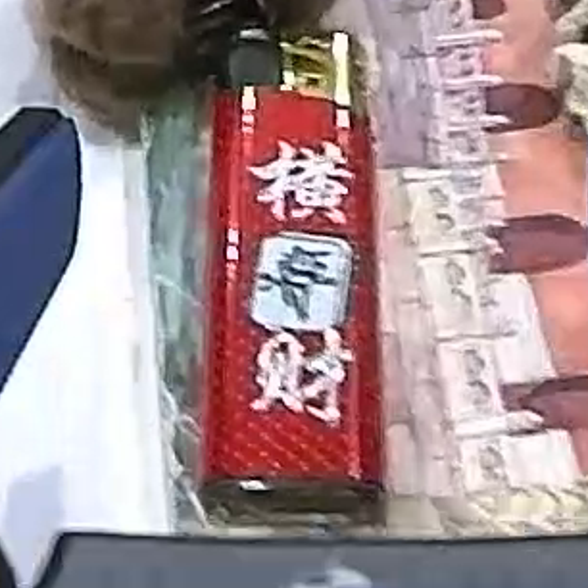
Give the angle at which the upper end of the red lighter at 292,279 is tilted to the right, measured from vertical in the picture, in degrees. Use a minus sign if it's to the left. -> 0
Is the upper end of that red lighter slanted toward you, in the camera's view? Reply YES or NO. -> NO
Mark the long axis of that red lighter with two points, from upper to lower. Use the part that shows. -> 294,36 and 291,521
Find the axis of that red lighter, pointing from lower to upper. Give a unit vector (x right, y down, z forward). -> x=0.01, y=-0.86, z=0.52
